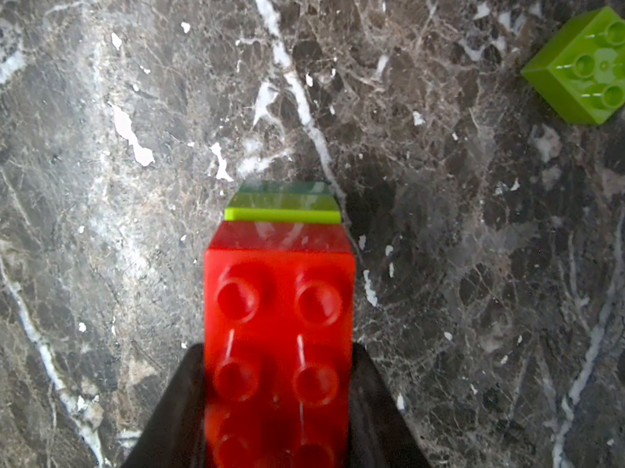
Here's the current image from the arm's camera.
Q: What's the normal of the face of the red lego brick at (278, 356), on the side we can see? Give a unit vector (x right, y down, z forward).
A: x=0.09, y=0.19, z=-0.98
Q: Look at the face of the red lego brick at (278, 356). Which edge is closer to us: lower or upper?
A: upper
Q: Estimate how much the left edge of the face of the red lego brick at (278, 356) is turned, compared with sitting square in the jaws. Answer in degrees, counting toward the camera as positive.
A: -1
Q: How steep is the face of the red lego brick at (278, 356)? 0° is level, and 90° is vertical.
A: 8 degrees
